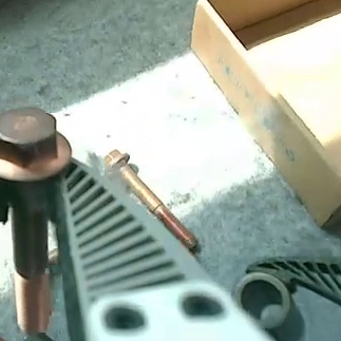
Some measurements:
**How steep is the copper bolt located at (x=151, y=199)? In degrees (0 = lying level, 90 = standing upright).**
2°

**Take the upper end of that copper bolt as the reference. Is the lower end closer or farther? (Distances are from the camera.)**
closer

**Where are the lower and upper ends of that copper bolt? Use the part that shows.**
(x=198, y=248) and (x=108, y=153)

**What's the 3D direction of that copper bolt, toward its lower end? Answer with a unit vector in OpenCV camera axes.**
(0.67, 0.67, -0.31)

